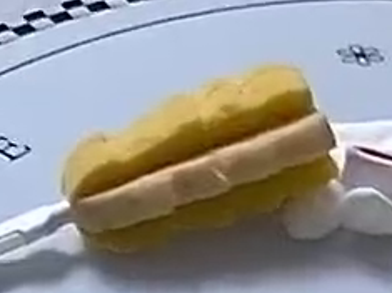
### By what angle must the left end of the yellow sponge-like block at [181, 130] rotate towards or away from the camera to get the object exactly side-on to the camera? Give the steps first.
Ends: left [58, 183]; right [306, 80]
Axis, right to left (right, down, forward): (-0.91, 0.40, -0.06)
Result: turn it 3 degrees away from the camera

